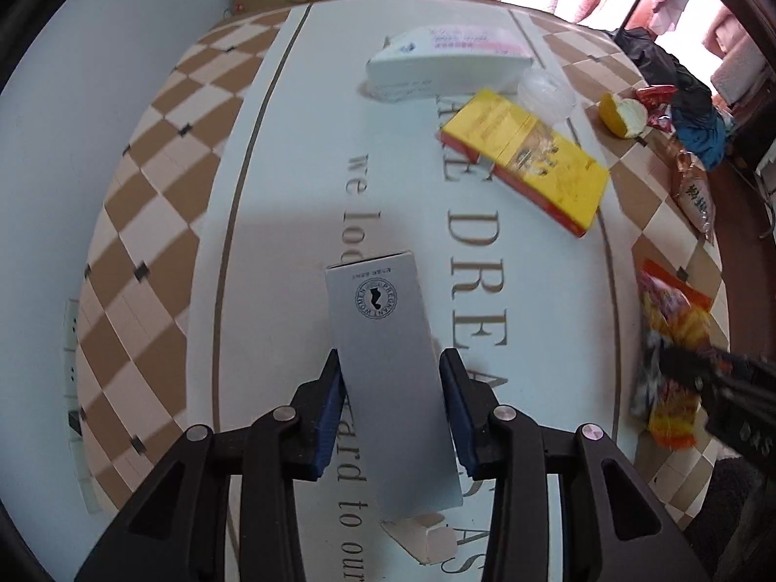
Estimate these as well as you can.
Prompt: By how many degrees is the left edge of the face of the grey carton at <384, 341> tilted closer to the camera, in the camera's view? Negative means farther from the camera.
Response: -6

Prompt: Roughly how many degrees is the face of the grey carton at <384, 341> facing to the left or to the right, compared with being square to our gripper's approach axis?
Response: 6° left

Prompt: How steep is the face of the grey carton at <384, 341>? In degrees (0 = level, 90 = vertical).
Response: 7°

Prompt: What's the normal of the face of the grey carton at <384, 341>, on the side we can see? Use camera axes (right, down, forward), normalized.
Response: (-0.09, -0.09, -0.99)

